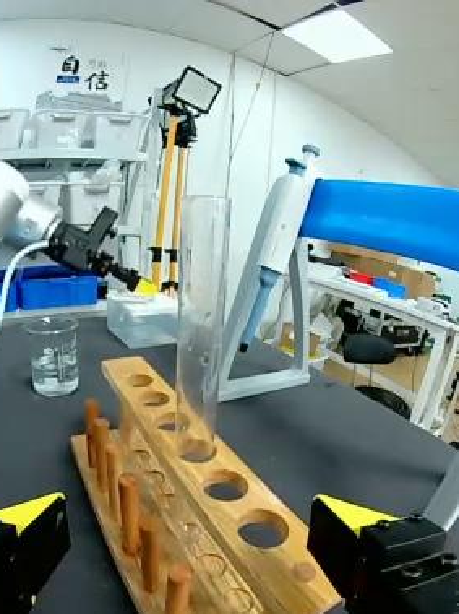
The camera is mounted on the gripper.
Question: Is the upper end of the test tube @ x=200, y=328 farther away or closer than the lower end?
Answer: closer

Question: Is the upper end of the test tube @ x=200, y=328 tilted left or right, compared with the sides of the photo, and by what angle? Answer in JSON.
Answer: {"direction": "right", "degrees": 2}

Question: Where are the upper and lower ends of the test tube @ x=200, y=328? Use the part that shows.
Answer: x=203, y=196 and x=196, y=460

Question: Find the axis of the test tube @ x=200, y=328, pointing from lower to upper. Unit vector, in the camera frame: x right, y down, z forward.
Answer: [0.05, -0.98, -0.20]

